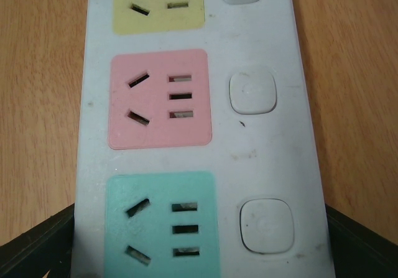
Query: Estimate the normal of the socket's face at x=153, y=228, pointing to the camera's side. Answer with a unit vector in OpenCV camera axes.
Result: (-0.05, -0.17, -0.98)
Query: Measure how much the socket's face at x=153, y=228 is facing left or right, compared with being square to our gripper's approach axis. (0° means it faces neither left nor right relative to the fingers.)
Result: Left by 4 degrees.
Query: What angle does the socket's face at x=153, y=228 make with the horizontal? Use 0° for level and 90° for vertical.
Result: 0 degrees.
